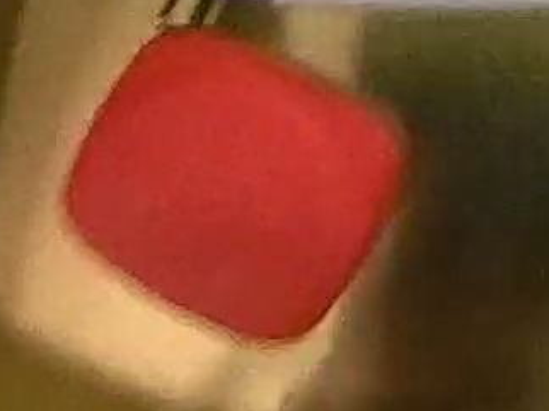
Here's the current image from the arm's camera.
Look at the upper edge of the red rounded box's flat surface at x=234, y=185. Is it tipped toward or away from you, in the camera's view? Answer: Toward me.
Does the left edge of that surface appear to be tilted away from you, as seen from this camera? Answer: Yes.
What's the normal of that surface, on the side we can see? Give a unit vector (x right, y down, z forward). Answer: (-0.20, 0.25, -0.95)
